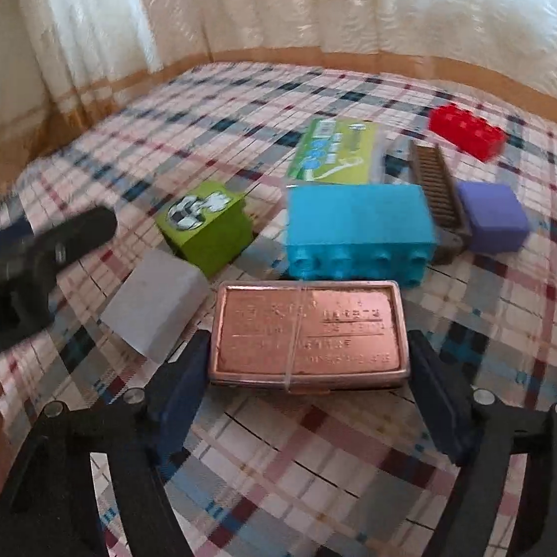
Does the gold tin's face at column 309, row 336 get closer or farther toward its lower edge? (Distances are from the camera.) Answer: Closer.
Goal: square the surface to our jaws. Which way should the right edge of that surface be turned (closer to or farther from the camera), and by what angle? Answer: Turn it 3° farther from the camera.
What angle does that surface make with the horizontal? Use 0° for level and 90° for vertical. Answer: 2°.
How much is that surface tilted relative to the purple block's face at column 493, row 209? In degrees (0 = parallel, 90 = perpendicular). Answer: 3°.
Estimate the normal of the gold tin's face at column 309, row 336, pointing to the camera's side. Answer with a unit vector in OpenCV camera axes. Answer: (-0.13, -0.55, -0.82)
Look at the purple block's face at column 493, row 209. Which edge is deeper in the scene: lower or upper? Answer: The upper edge.
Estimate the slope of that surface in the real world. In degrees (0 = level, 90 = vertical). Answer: 1°.
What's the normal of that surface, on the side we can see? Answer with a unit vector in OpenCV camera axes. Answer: (-0.17, -0.54, -0.82)
